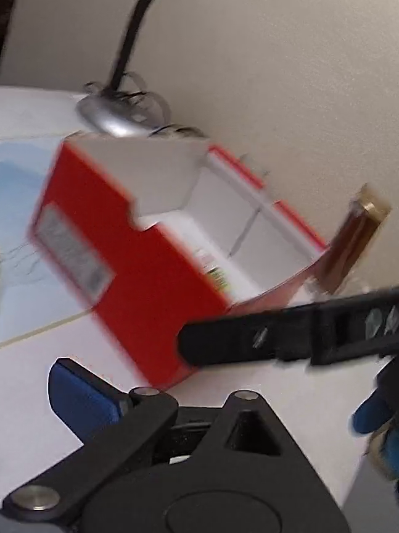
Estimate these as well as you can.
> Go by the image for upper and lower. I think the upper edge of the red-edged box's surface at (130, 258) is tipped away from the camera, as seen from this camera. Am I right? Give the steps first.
Normal (right, down, forward): (-0.51, 0.17, -0.84)
Result: no
